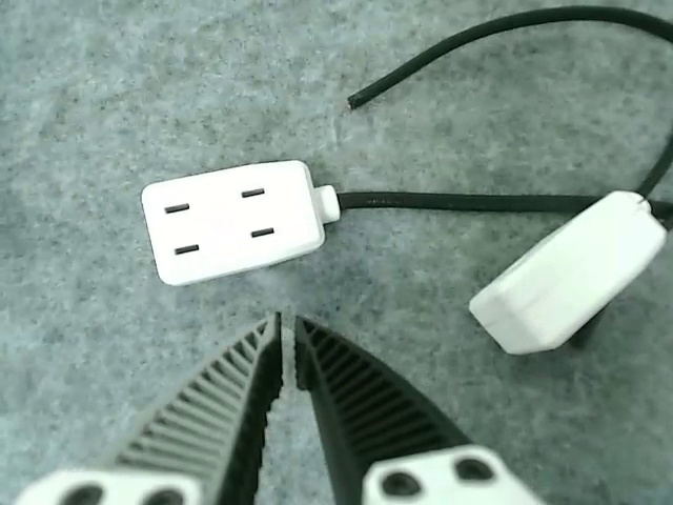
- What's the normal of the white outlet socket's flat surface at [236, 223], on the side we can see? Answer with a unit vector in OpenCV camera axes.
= x=0.13, y=-0.09, z=-0.99
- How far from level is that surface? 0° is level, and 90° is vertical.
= 11 degrees
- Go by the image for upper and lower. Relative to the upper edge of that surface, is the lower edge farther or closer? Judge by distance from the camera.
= closer
